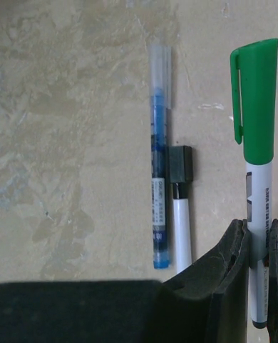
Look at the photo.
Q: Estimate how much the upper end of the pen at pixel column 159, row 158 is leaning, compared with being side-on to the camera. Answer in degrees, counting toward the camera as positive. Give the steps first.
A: Ends: upper column 161, row 45; lower column 158, row 268
Axis, lower to upper (right, down, forward): x=0.02, y=-1.00, z=0.06
Result: -7
